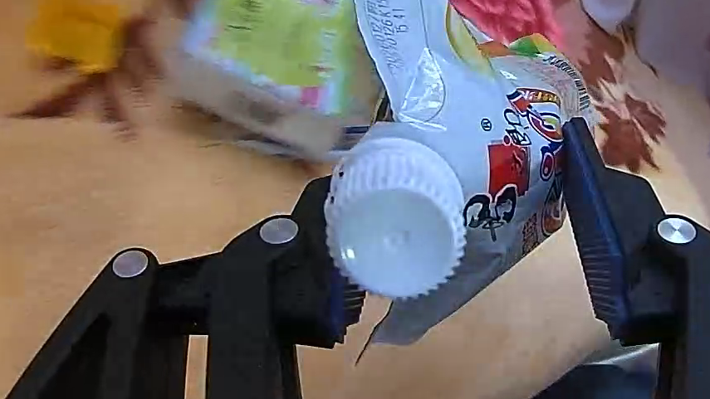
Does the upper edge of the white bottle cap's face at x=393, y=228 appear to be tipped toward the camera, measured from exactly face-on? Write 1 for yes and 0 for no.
1

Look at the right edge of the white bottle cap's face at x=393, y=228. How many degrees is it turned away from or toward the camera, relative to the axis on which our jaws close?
5° away.

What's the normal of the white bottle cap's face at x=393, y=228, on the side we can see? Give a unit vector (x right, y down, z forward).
(-0.12, 0.51, -0.85)

